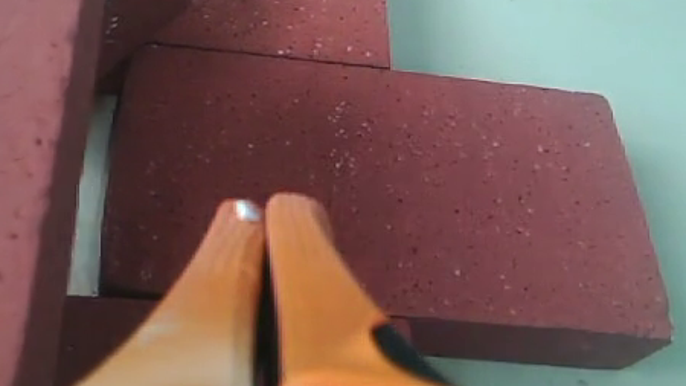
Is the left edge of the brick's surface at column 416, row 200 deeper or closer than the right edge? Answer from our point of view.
closer

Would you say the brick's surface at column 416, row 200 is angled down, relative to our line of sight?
no

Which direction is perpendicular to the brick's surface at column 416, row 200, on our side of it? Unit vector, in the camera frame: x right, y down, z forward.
x=0.22, y=-0.44, z=-0.87

